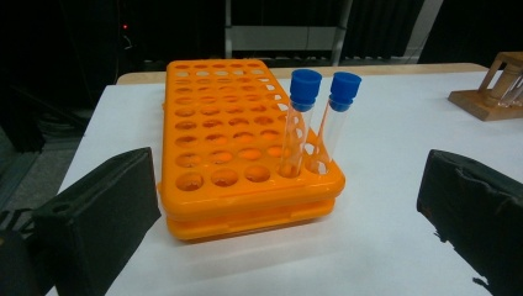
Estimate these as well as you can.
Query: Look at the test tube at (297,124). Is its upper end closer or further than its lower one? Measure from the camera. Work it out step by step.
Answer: Ends: upper (308,69); lower (287,177)
Axis, lower to upper (right, down, forward): x=0.05, y=-0.71, z=-0.71
Result: Closer
